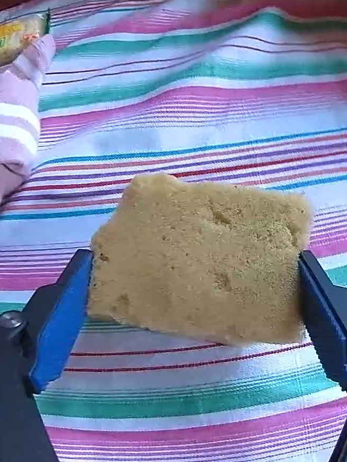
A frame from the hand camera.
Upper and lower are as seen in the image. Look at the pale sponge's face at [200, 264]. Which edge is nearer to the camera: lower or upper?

the lower edge

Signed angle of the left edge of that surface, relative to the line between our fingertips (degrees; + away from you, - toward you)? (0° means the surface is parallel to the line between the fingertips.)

3

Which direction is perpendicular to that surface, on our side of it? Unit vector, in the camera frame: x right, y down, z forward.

(-0.10, -0.28, -0.96)

